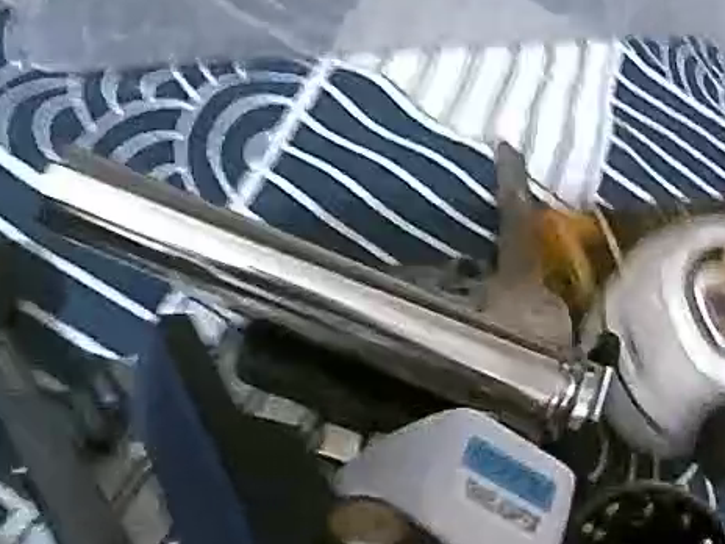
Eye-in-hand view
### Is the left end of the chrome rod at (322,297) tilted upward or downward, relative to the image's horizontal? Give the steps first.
Ends: left (41,180); right (599,410)
Result: upward

